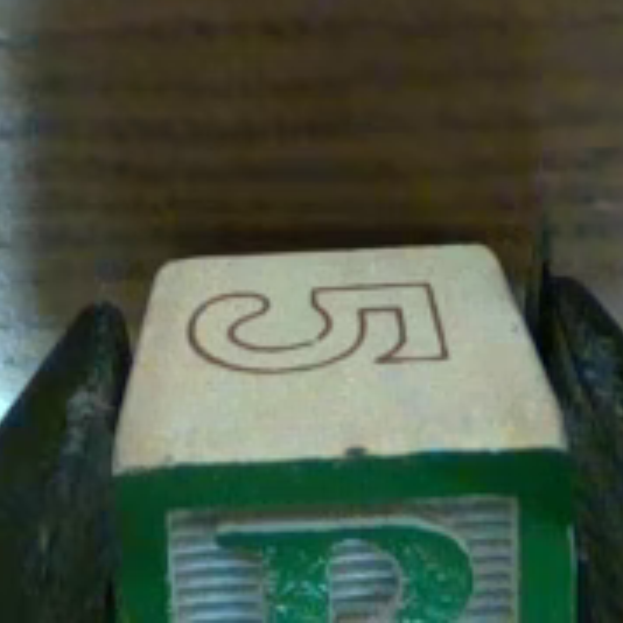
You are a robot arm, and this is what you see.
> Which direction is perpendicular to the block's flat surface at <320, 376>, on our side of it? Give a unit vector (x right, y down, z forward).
[-0.04, -0.87, -0.48]
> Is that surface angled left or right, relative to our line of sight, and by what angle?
4 deg left
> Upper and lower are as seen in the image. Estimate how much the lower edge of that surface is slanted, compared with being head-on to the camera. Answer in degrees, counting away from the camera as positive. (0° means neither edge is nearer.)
-58
